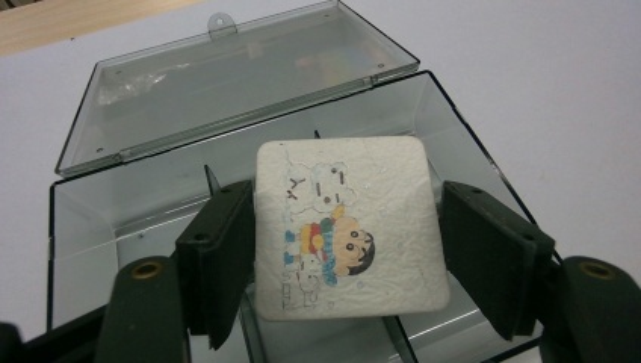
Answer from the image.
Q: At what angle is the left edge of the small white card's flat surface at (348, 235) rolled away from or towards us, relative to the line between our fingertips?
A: Away by 1 degree
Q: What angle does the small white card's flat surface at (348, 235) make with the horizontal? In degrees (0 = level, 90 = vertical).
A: 11 degrees
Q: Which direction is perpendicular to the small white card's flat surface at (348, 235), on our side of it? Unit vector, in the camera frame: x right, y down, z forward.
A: (-0.02, -0.29, -0.96)
